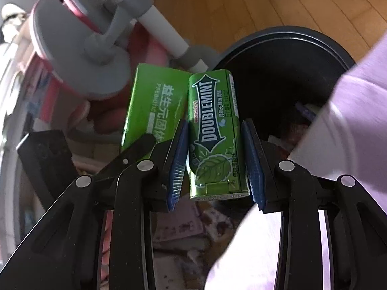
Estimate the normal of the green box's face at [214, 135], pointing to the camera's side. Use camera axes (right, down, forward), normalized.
x=-0.19, y=-0.33, z=-0.92
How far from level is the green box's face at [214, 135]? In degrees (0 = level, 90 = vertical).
33 degrees
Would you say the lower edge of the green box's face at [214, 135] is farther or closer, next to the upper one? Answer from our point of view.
closer
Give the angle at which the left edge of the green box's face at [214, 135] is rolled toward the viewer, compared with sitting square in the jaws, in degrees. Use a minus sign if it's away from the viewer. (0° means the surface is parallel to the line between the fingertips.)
-7
